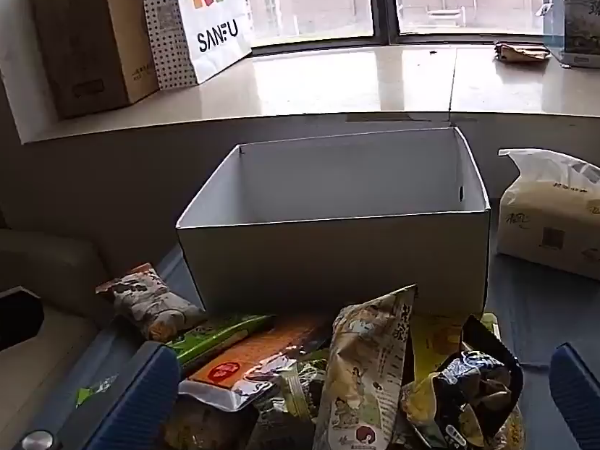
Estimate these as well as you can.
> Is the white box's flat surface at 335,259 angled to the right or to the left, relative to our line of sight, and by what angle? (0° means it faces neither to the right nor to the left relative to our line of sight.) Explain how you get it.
Normal (right, down, forward): [-0.17, 0.53, -0.83]
Result: 7 degrees left
